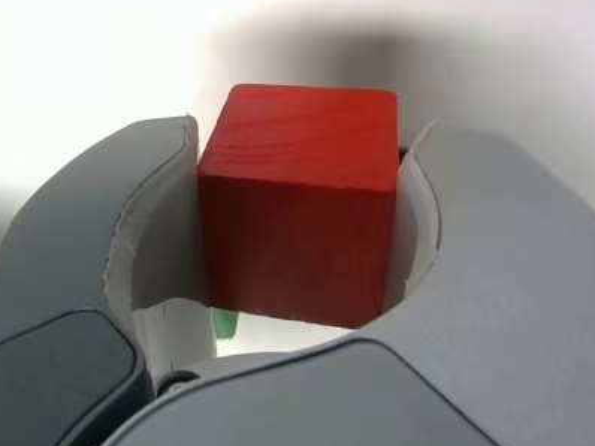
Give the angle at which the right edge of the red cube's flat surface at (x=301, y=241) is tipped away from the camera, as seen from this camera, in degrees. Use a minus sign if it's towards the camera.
-9
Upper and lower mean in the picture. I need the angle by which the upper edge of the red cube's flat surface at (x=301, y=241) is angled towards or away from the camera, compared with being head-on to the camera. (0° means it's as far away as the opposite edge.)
33 degrees towards
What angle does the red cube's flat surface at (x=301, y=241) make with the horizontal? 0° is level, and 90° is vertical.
10 degrees
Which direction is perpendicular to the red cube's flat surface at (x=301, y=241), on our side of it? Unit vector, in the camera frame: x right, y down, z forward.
x=-0.13, y=0.52, z=-0.85
